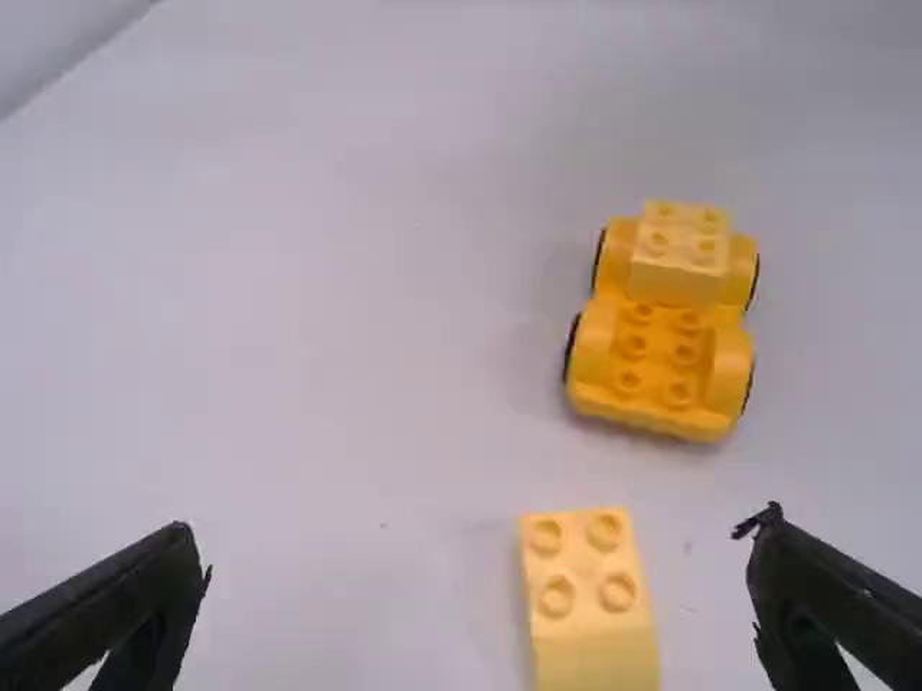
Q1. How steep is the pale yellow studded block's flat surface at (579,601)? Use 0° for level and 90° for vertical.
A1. 1°.

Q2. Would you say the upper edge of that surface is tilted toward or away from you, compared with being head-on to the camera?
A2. Away.

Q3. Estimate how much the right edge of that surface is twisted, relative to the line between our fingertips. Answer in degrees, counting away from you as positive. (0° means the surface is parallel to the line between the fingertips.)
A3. -3

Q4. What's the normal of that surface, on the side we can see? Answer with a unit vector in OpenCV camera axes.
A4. (-0.07, -0.61, -0.79)

